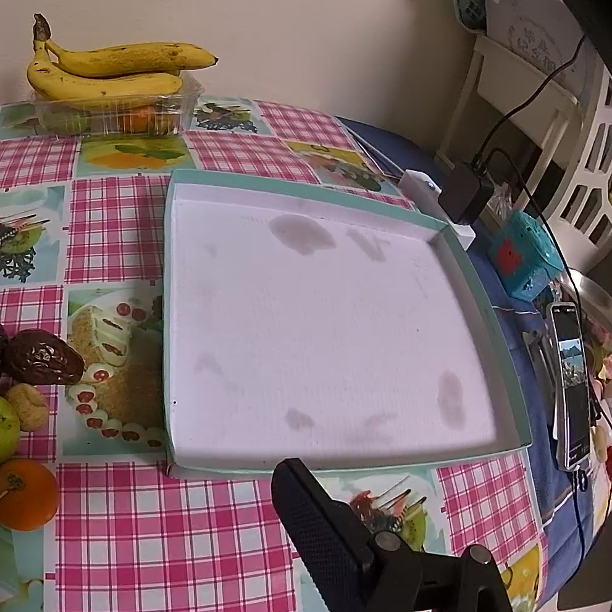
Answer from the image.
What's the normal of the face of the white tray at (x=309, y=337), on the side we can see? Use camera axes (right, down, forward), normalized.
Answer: [0.37, -0.59, -0.72]
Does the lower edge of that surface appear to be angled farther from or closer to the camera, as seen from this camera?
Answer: Closer to the camera.
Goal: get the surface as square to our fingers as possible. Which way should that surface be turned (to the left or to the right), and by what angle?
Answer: Turn it 3° to the right.
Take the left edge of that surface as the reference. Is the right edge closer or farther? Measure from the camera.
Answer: Farther.
